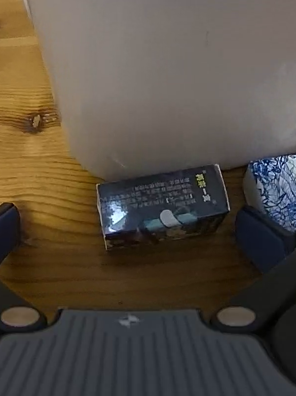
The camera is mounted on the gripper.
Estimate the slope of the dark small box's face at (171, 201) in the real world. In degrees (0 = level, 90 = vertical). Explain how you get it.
Normal (right, down, forward): (0.04, -0.44, -0.90)
Up: (0.06, -0.46, -0.88)
Result: 2 deg
